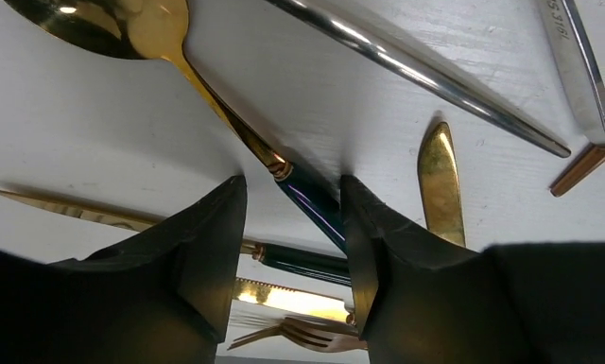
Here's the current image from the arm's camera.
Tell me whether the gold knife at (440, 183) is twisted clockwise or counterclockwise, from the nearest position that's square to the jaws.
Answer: counterclockwise
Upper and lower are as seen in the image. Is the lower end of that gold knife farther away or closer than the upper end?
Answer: farther away
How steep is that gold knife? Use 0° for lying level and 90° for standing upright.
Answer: 1°
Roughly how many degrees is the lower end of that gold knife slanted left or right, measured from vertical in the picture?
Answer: 7° right
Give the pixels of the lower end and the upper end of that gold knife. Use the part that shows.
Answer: (447, 246) and (432, 123)
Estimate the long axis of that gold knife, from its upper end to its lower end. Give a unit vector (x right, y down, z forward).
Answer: x=0.32, y=0.63, z=0.71
